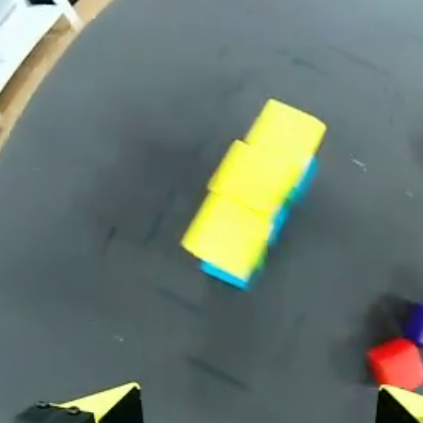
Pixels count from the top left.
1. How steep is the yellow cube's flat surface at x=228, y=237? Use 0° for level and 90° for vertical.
2°.
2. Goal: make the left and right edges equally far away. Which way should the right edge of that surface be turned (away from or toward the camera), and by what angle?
Turn it away from the camera by 4°.
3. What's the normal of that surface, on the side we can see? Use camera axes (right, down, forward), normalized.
[-0.11, -0.21, -0.97]
